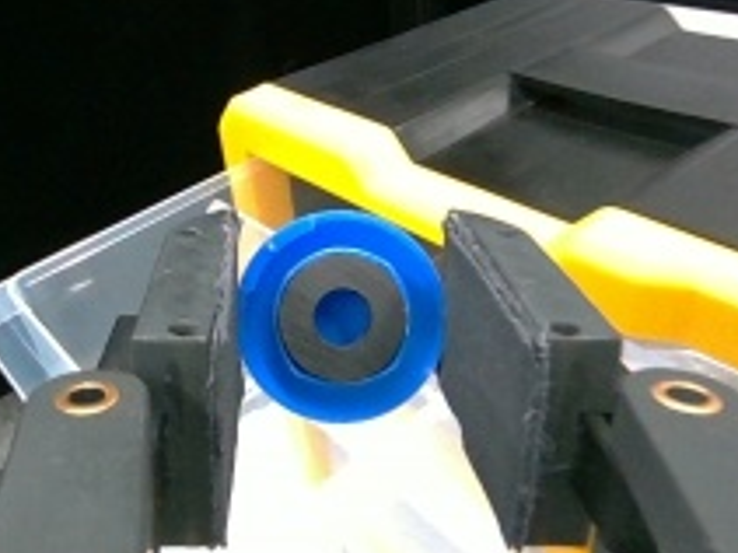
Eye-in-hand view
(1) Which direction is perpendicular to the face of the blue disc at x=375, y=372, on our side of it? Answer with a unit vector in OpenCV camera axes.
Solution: (0.04, -0.01, -1.00)
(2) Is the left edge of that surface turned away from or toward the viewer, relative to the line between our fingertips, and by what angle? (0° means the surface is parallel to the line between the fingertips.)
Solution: Away by 5 deg.
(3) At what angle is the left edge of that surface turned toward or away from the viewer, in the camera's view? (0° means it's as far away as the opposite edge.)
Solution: Toward by 3 deg.
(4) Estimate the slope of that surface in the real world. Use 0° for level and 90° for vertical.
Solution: 57 deg.
